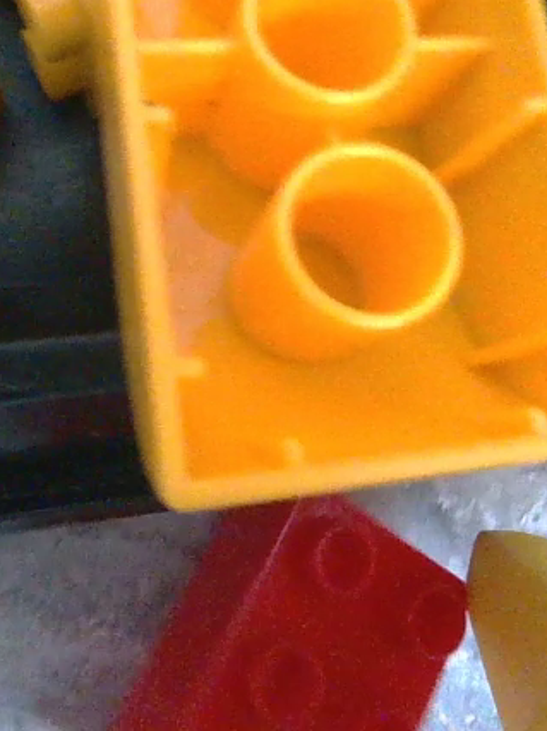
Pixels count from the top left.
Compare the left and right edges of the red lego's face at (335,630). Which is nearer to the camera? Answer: left
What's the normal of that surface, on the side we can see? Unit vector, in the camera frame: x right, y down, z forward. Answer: x=0.34, y=-0.02, z=-0.94
